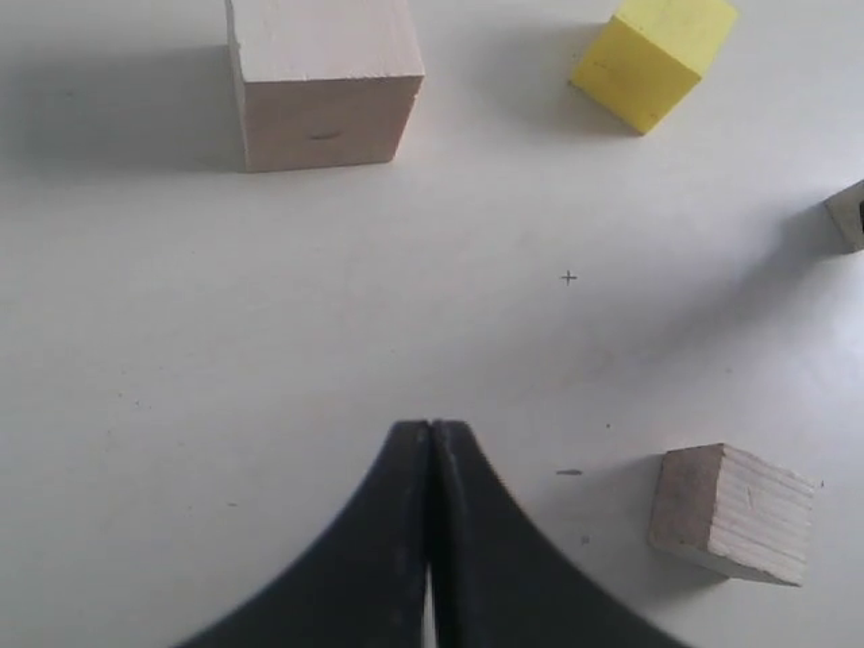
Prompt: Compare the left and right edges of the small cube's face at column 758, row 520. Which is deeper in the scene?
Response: right

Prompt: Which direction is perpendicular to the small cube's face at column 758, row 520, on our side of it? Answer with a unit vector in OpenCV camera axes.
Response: [0.24, -0.24, -0.94]

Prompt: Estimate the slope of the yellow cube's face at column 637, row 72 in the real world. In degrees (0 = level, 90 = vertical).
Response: 88 degrees

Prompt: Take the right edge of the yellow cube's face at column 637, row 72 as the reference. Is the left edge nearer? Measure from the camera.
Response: no

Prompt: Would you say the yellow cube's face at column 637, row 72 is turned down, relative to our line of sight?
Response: yes

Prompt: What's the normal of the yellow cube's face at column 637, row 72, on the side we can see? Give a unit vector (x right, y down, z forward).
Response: [-0.57, 0.76, -0.32]

